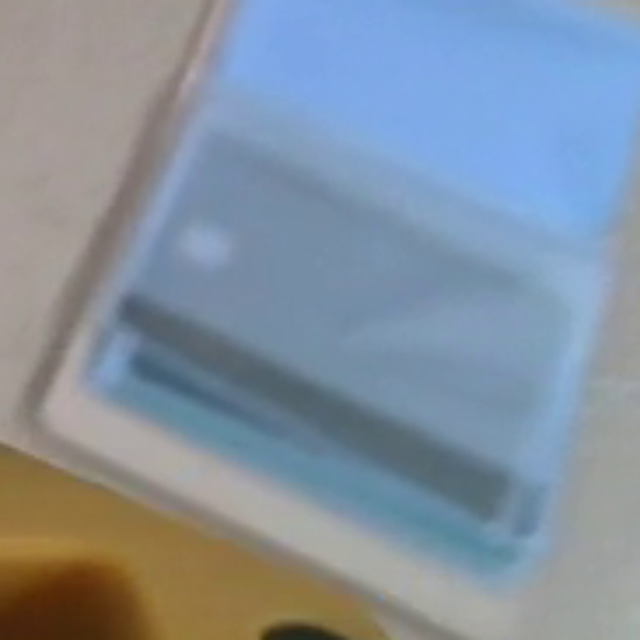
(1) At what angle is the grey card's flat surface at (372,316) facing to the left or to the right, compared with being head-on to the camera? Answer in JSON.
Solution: {"direction": "right", "degrees": 19}
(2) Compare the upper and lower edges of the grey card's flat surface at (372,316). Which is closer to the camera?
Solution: Lower.
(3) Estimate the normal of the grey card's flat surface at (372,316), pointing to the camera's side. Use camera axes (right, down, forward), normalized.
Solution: (0.28, -0.26, -0.92)
